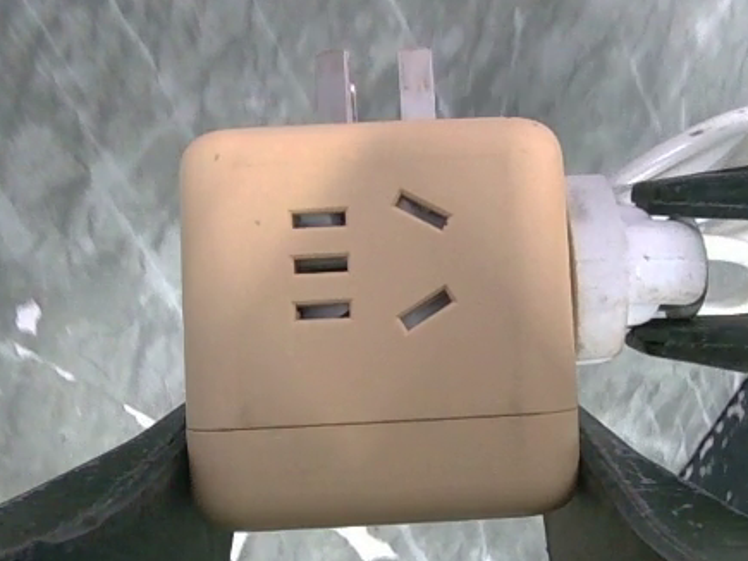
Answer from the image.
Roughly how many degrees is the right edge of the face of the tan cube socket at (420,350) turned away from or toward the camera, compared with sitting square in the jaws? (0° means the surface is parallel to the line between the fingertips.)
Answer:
3 degrees away
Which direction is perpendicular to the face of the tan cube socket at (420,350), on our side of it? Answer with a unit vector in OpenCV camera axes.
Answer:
[-0.02, -0.05, -1.00]
